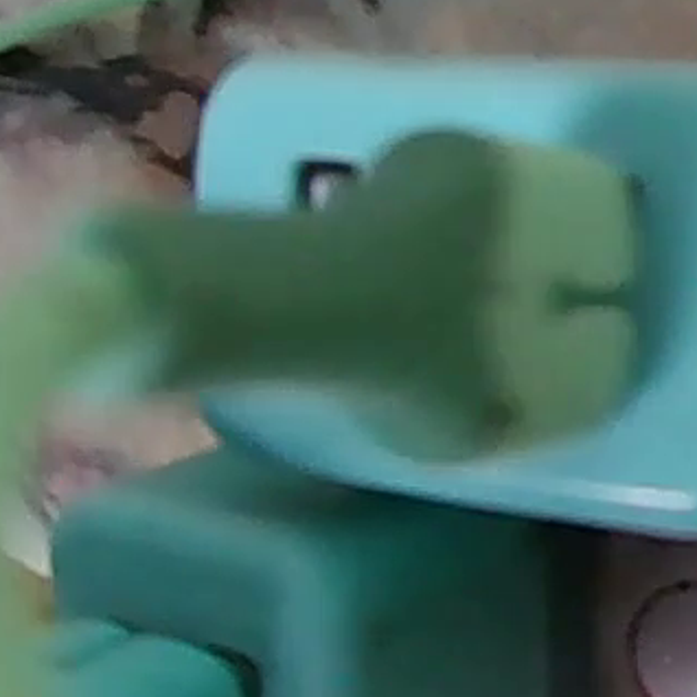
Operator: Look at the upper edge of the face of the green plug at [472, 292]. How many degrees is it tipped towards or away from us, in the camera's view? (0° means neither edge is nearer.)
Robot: 8° towards
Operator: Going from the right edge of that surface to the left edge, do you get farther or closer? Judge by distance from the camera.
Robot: closer
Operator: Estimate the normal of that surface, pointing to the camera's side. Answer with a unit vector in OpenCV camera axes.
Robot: (0.71, 0.11, -0.69)
